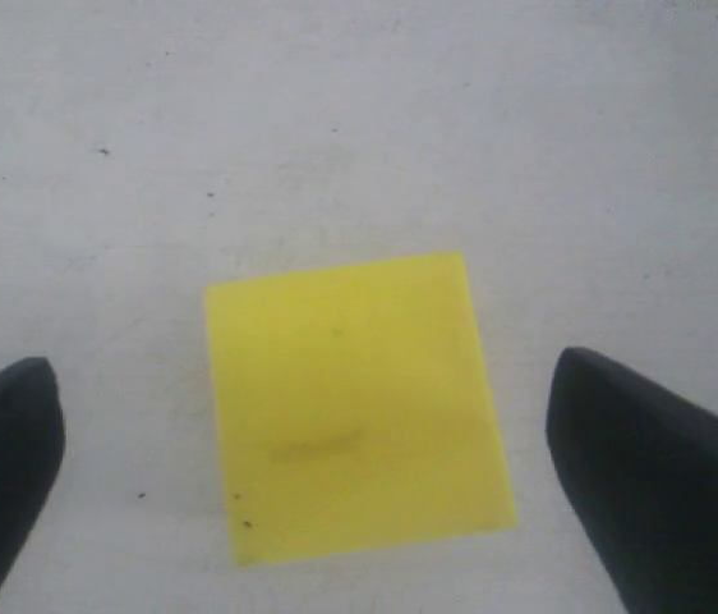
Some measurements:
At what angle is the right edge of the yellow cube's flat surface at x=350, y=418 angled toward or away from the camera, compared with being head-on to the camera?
3 deg away from the camera
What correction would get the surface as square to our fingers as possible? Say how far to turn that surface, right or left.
Turn it 4 deg right
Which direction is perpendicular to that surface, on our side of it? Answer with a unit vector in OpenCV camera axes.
[0.07, -0.23, -0.97]
